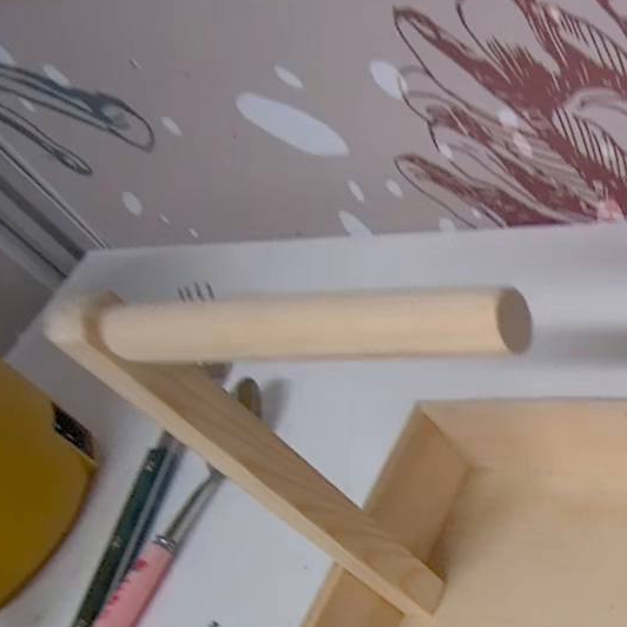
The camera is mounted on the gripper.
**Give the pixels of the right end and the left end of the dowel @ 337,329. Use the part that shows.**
531,322 and 98,338

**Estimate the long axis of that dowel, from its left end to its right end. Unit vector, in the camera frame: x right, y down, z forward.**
x=0.68, y=-0.10, z=-0.73

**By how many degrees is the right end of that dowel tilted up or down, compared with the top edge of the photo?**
2° up

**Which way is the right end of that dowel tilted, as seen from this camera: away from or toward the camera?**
toward the camera

